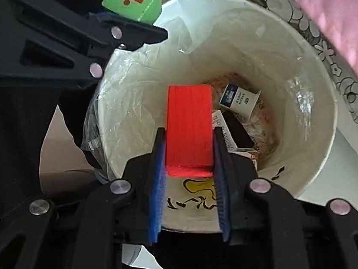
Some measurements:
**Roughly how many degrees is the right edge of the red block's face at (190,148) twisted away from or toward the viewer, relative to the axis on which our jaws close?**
0°

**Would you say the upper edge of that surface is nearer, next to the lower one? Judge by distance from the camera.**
Nope

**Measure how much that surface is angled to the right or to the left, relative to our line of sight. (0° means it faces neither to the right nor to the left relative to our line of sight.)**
0°

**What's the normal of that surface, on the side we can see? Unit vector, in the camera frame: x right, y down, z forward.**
(-0.03, -0.44, -0.90)

